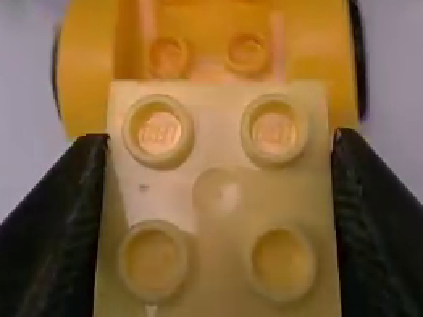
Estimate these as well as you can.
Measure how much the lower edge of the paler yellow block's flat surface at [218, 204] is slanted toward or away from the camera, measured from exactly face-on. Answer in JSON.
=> {"direction": "toward", "degrees": 2}
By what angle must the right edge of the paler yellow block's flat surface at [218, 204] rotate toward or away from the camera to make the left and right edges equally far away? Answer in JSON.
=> {"turn": "away", "degrees": 1}
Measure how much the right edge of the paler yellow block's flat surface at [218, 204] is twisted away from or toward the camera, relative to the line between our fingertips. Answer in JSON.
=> {"direction": "toward", "degrees": 1}
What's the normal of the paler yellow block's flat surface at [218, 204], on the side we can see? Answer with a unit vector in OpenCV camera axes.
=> [-0.03, -0.10, -0.99]
